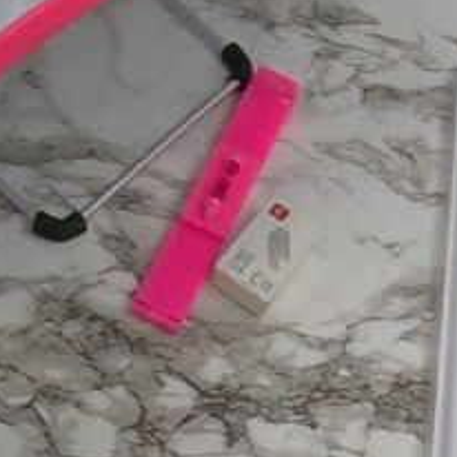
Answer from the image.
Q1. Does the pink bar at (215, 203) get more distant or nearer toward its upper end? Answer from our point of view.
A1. more distant

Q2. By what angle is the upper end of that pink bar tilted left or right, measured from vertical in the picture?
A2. right by 28°

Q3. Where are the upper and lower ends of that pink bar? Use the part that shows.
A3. (283, 75) and (152, 323)

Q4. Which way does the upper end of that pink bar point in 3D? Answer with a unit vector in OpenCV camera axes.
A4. x=0.39, y=-0.73, z=0.56

